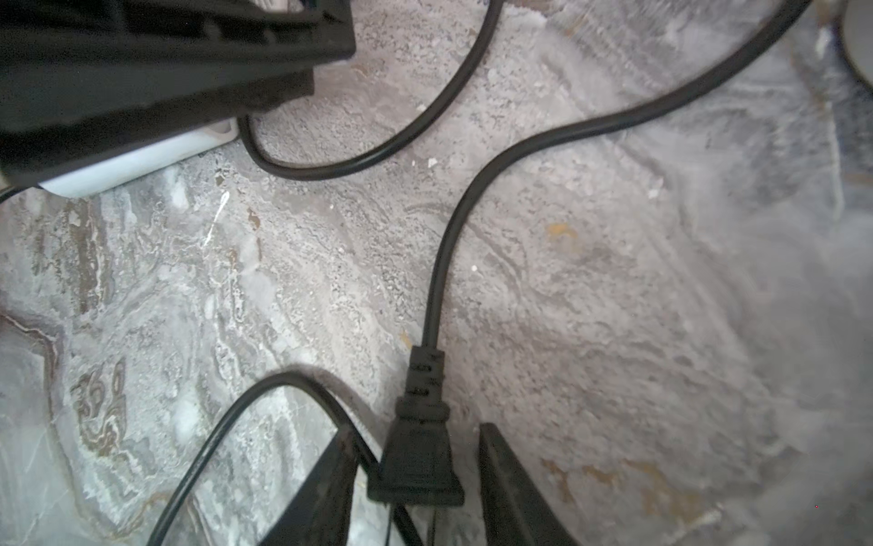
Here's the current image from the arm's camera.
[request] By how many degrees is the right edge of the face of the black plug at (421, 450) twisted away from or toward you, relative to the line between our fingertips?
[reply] 3° away
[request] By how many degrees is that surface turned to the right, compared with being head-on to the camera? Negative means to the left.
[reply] 3
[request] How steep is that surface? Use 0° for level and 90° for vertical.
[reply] 30°
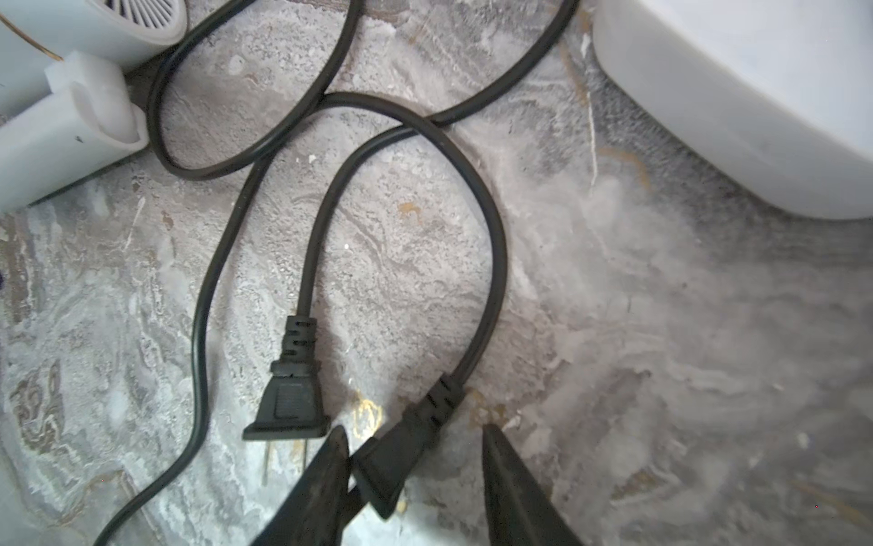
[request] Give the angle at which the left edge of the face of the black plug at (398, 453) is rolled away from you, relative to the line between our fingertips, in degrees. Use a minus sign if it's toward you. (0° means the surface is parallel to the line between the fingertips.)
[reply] -5
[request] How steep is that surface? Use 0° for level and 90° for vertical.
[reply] 36°
